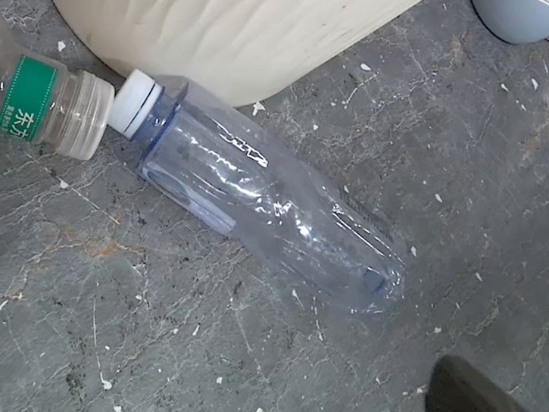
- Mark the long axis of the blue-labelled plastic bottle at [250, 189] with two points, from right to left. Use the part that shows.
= [399, 302] and [119, 90]
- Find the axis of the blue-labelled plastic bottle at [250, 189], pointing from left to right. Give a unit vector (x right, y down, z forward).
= [0.78, 0.55, 0.30]
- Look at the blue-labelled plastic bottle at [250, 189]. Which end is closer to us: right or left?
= The left end.
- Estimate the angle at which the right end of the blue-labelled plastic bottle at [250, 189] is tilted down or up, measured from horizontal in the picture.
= Down by 37 degrees.
